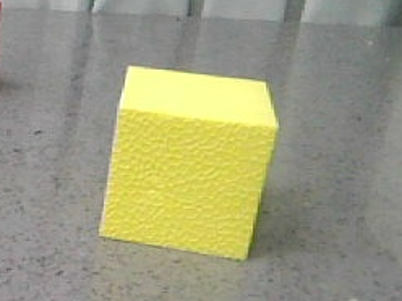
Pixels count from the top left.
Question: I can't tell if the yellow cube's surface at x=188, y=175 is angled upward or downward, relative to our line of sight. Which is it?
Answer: downward

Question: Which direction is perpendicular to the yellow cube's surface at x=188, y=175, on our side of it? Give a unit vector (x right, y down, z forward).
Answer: x=0.00, y=0.36, z=-0.93

